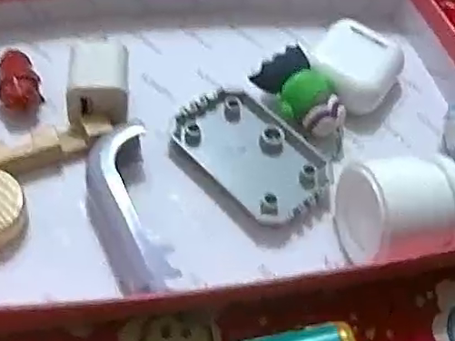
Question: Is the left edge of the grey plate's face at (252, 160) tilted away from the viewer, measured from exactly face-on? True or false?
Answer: False.

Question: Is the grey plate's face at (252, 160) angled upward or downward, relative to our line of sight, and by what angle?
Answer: Upward by 36°.

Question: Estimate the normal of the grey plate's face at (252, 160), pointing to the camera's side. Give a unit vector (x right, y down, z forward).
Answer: [0.11, -0.57, -0.81]

